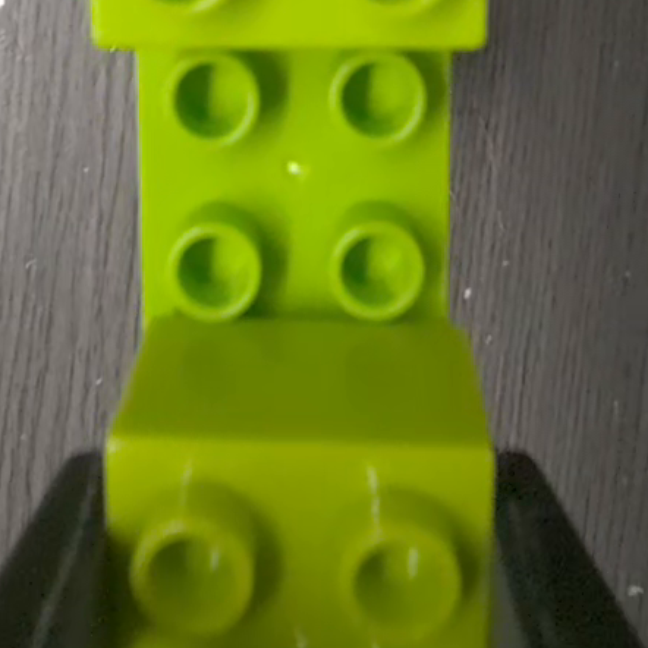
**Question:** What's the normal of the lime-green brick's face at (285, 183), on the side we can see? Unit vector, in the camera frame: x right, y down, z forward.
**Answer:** (0.00, 0.48, -0.88)

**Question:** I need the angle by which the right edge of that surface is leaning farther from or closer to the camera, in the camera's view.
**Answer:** 2° closer

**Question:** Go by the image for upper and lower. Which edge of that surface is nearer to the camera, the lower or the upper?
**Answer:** Upper

